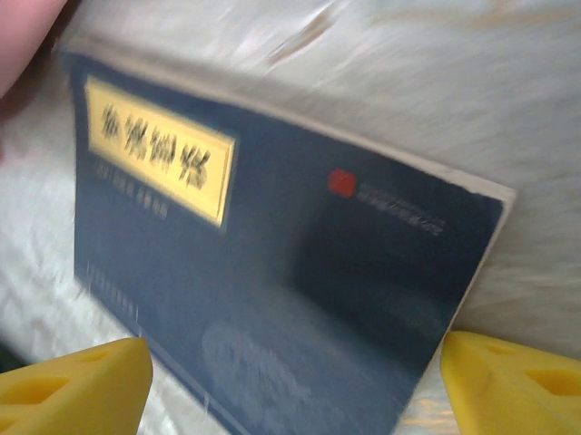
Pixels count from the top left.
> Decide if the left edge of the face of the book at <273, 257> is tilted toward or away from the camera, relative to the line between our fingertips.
Away.
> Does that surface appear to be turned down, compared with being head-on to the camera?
Yes.
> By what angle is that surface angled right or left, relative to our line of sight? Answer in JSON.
{"direction": "left", "degrees": 38}
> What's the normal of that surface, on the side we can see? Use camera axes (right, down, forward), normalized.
[-0.56, 0.15, -0.81]
